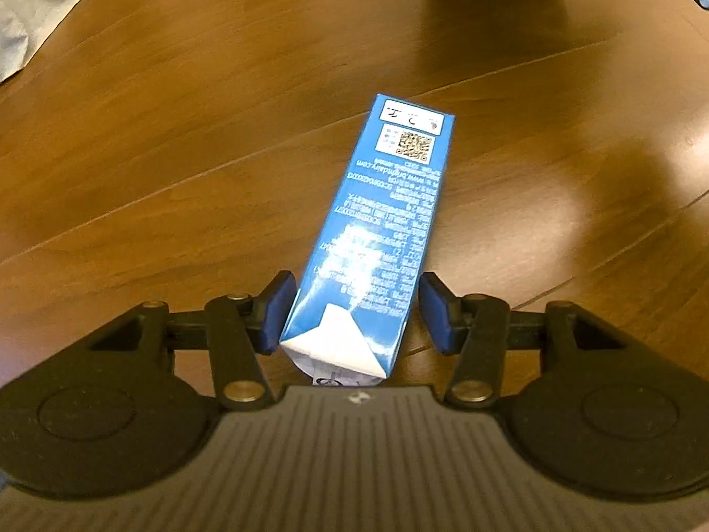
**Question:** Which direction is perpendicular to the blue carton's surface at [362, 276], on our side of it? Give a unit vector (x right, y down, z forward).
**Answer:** [-0.01, -0.37, -0.93]

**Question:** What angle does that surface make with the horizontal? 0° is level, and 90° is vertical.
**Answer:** 9 degrees.

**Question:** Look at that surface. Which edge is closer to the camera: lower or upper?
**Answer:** Lower.

